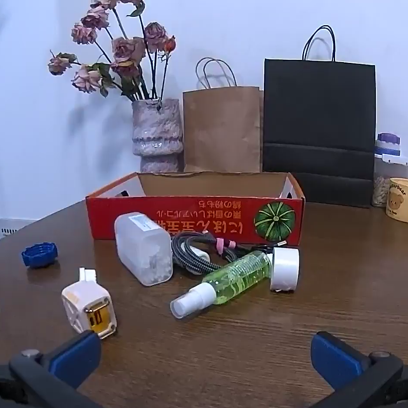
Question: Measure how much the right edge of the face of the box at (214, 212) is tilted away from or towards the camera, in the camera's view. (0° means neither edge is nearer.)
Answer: Towards the camera by 7 degrees.

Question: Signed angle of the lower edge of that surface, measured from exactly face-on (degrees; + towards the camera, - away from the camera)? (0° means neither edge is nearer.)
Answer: -19

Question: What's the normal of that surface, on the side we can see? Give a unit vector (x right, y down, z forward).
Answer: [-0.15, 0.31, -0.94]

